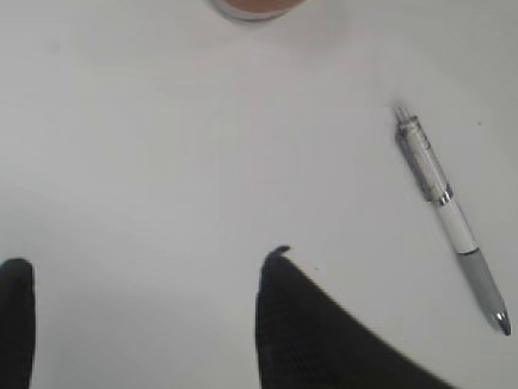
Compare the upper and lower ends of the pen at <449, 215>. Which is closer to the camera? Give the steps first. Ends: upper <397, 108>; lower <507, 335>
Axis, lower to upper (right, down, forward): [-0.43, -0.88, -0.22]
Result: the upper end
